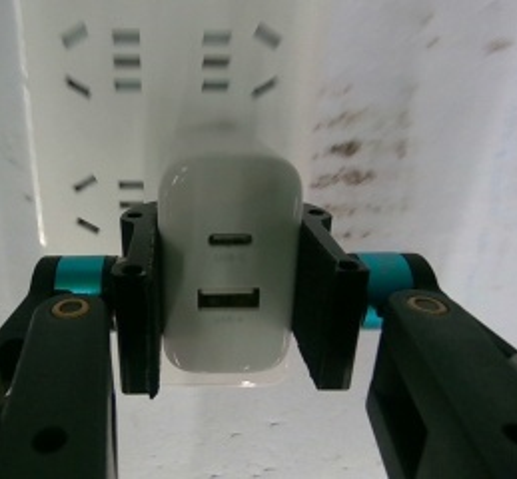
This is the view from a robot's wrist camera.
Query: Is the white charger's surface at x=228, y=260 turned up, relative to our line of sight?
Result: No
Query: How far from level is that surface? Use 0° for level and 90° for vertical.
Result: 5 degrees
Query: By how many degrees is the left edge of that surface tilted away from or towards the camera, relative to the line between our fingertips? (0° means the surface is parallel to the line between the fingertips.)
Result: Away by 1 degree
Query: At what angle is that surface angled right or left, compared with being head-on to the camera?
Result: Right by 5 degrees
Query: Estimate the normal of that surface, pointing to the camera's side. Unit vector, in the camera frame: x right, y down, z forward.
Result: (0.15, 0.27, -0.95)
